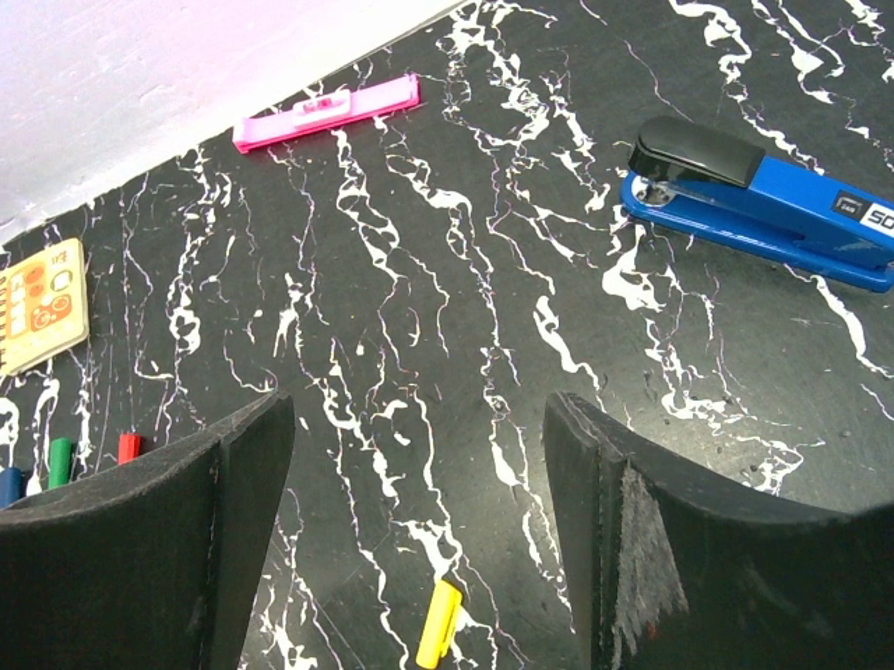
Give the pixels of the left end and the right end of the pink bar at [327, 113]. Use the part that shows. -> [232, 139] and [420, 89]
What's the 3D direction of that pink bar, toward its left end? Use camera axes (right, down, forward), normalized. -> [-0.97, 0.17, 0.19]
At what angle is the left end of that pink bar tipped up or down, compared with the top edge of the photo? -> down by 15°
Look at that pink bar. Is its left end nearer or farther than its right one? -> farther
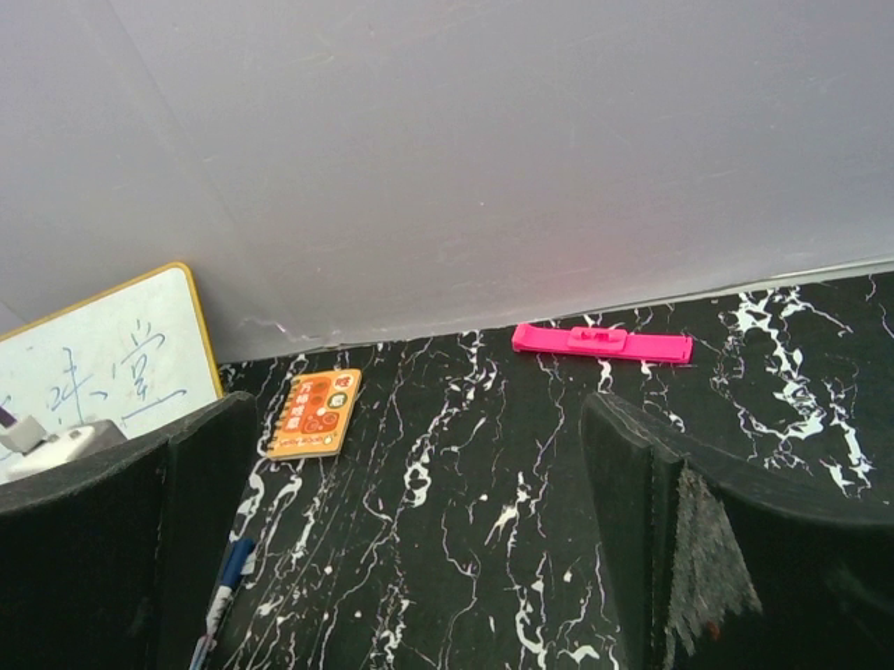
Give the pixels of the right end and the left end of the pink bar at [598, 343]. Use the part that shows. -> [692, 350] and [512, 337]
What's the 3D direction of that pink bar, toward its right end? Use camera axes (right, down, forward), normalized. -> [0.88, 0.06, -0.47]
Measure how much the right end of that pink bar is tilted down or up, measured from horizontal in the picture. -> down by 4°
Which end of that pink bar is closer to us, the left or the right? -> right
